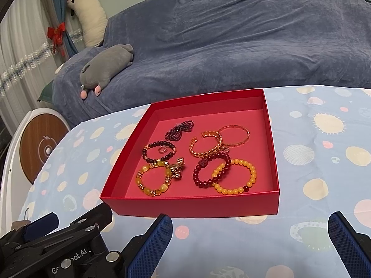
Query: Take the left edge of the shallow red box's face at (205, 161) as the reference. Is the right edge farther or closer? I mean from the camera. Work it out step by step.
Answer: Normal (right, down, forward): [-0.30, -0.76, -0.58]
Result: Closer.
